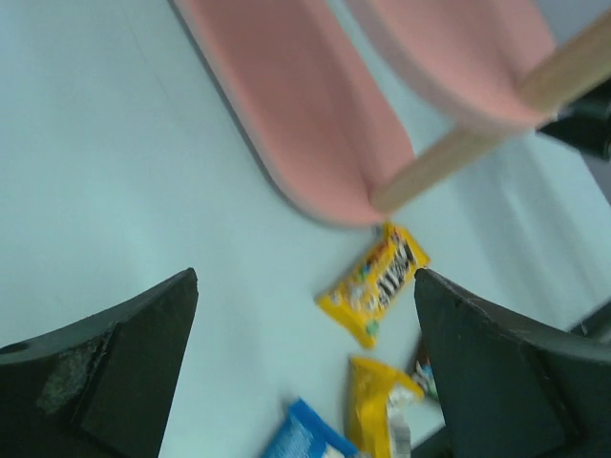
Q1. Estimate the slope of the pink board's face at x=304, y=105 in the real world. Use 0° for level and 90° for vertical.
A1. 0 degrees.

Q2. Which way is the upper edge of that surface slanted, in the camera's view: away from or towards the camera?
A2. Away.

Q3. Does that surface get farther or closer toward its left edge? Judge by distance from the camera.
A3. Closer.

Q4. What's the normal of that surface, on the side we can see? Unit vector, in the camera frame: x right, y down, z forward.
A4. (0.40, -0.35, -0.85)

